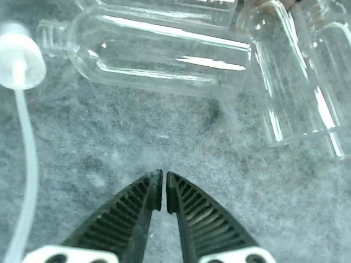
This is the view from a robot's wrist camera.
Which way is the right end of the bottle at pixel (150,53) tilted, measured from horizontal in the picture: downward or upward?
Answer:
down
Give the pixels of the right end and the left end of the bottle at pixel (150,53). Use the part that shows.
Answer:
(248,69) and (37,34)
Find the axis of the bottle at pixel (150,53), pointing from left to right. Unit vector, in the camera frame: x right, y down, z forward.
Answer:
x=0.98, y=0.11, z=0.16
